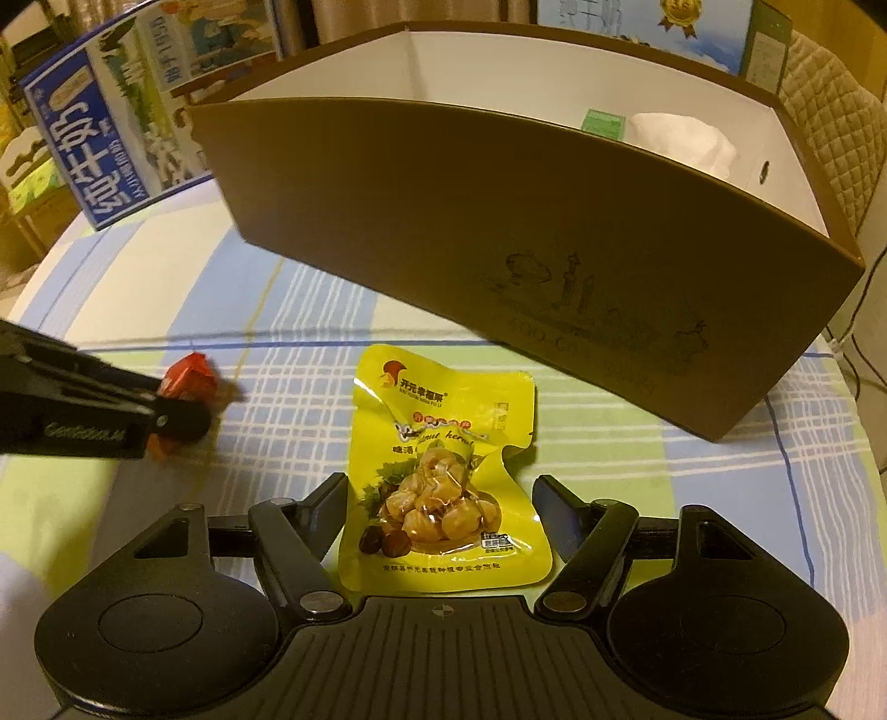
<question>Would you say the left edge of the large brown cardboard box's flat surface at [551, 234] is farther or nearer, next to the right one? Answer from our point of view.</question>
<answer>farther</answer>
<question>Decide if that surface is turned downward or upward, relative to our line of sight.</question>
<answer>down</answer>
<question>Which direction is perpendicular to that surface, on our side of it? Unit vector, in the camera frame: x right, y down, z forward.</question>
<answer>(-0.52, 0.72, -0.45)</answer>
